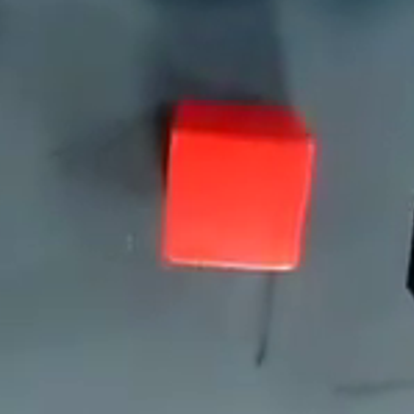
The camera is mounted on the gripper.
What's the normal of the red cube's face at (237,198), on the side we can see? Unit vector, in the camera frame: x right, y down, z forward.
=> (0.03, 0.34, -0.94)
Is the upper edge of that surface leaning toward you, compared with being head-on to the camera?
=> Yes
